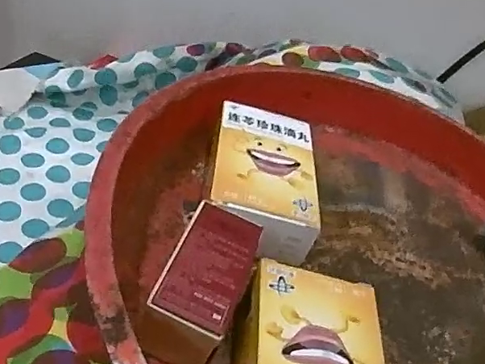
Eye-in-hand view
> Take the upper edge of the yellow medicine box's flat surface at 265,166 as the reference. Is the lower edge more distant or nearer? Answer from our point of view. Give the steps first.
Normal (right, down, forward): x=0.28, y=-0.74, z=-0.61
Result: nearer
